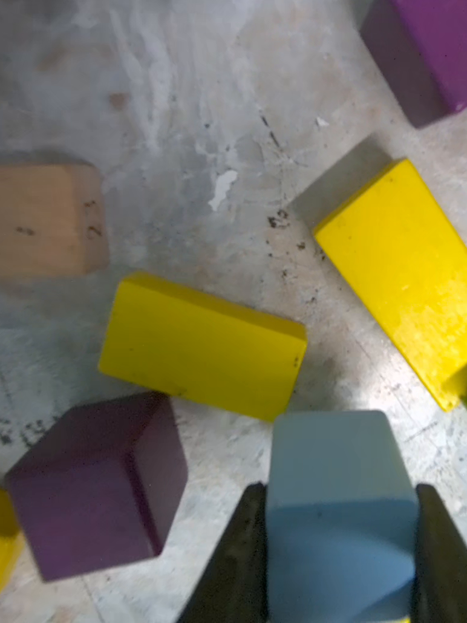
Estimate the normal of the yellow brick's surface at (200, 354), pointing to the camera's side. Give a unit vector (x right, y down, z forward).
(-0.14, 0.30, -0.94)

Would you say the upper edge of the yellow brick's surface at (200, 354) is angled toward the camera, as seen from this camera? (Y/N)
Y

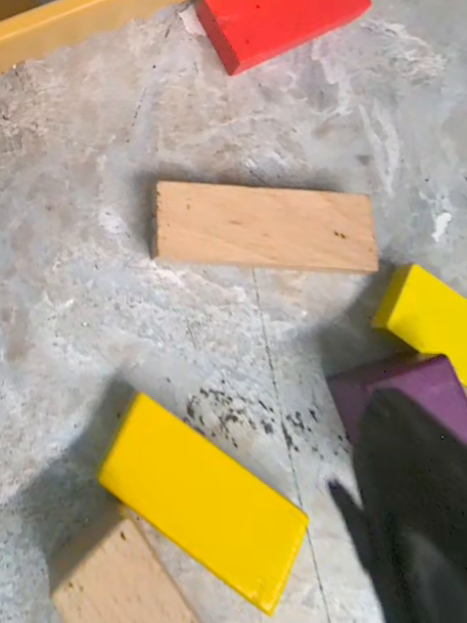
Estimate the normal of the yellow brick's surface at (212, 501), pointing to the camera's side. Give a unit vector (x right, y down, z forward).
(0.25, -0.04, -0.97)

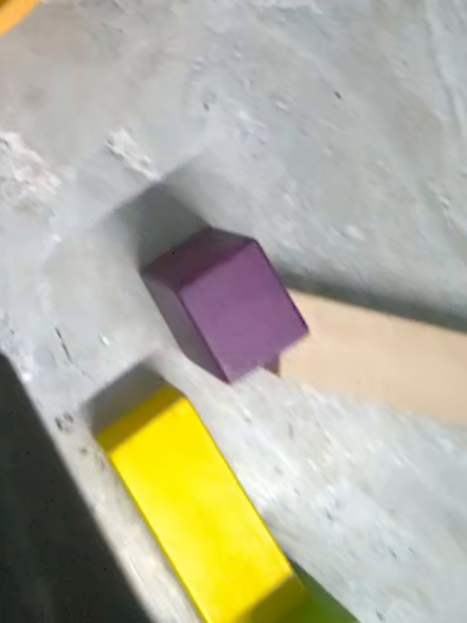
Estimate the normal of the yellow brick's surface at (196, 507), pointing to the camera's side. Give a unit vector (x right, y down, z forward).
(0.41, 0.18, -0.89)

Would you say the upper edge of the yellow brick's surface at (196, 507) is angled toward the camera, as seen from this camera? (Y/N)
Y

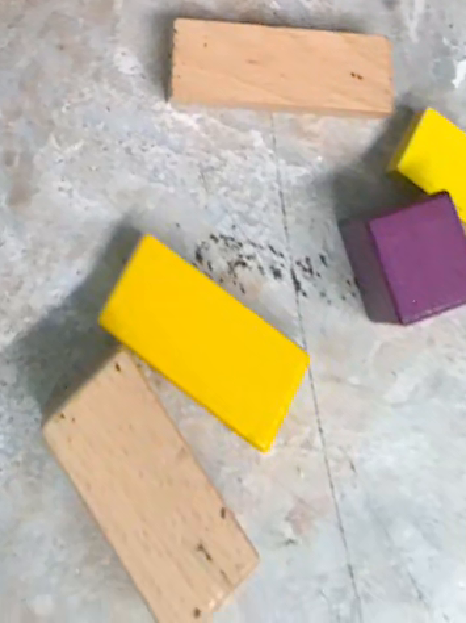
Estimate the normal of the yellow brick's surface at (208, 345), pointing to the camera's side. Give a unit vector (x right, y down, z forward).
(0.17, 0.02, -0.99)

